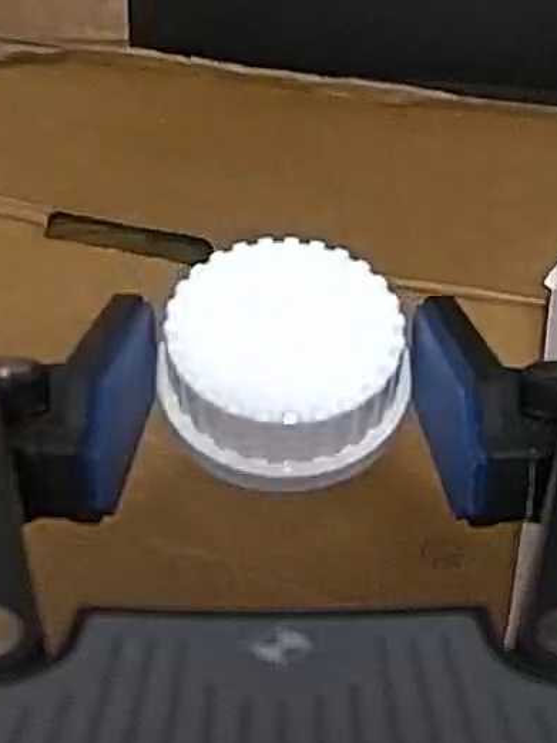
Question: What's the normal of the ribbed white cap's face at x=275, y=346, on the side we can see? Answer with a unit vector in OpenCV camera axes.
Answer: (0.02, -0.64, -0.77)

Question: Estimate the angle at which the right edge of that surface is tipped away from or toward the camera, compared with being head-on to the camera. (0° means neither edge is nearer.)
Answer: away by 2 degrees

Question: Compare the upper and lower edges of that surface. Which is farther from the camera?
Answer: upper

